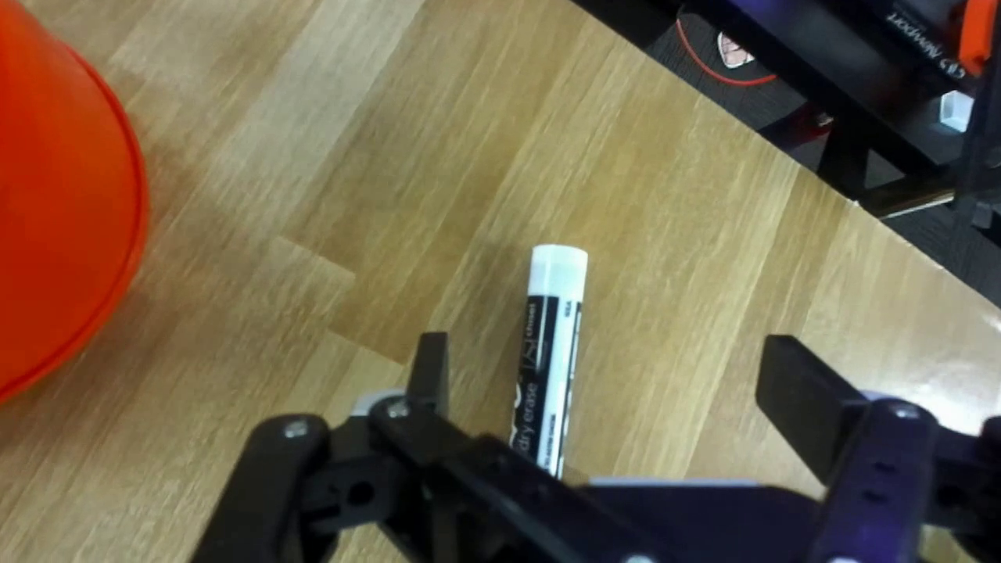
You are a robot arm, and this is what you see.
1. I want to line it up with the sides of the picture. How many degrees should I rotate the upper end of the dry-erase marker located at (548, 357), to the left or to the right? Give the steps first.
Ends: upper (561, 245); lower (534, 474)
Result: turn it left by 7 degrees
